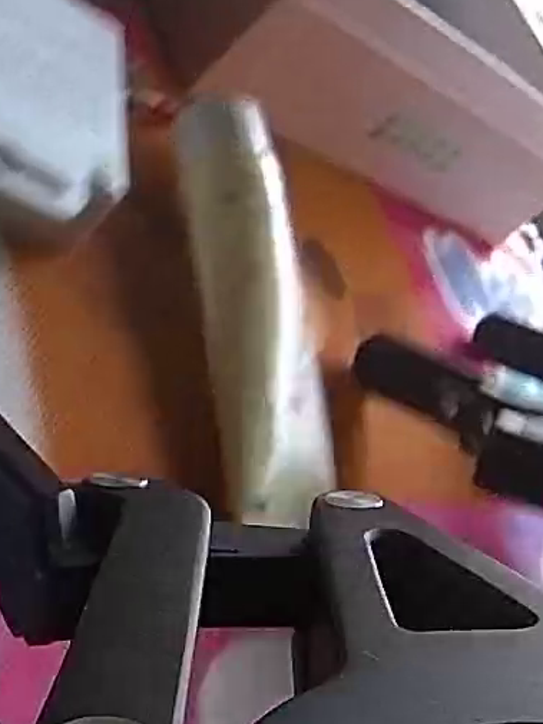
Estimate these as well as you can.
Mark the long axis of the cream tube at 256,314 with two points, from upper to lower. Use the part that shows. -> 214,94 and 286,534
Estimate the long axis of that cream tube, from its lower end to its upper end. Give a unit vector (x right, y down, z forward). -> [-0.16, -0.93, 0.34]
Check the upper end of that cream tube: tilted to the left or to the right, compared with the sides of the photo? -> left
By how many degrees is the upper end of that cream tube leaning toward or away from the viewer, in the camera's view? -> 23° away
